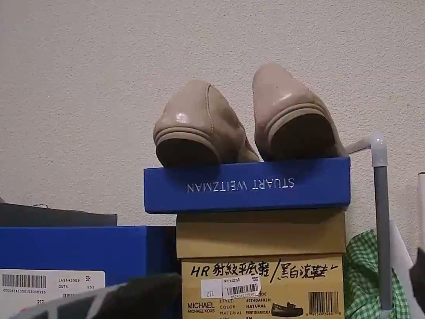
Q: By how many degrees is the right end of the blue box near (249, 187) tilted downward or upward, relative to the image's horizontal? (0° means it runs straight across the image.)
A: 3° up
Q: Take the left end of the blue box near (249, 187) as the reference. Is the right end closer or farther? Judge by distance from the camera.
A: closer
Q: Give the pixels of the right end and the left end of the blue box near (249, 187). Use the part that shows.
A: (351, 182) and (143, 192)
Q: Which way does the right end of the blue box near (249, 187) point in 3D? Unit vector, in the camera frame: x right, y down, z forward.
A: [0.95, -0.06, -0.31]
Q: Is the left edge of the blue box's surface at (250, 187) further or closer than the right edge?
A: further
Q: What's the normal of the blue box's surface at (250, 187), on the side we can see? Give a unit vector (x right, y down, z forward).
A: [-0.32, -0.01, -0.95]
